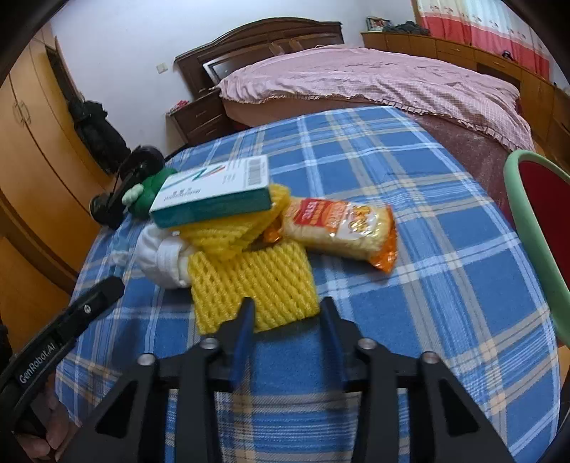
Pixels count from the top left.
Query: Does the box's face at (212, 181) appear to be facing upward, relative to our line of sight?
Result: yes
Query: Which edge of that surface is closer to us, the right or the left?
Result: right
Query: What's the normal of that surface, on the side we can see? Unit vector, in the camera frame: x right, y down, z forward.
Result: x=-0.09, y=-0.69, z=-0.72
